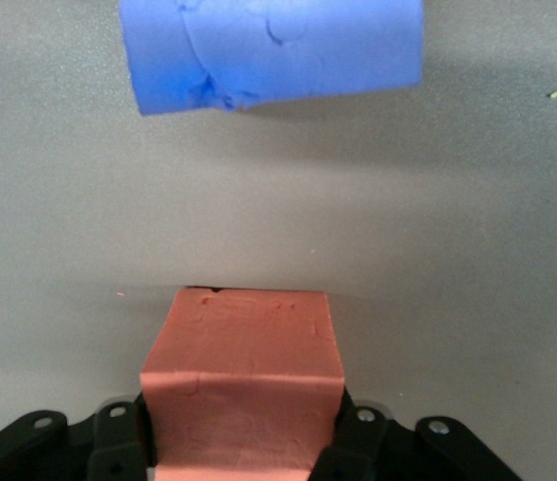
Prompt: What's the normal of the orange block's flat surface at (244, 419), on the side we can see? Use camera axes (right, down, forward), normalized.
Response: [0.02, 0.31, -0.95]

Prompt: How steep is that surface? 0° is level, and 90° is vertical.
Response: 5 deg.

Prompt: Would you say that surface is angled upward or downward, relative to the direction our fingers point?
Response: Down.

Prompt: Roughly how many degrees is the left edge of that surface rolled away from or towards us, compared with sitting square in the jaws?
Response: 0 deg.

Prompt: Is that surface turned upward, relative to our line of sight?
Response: No.

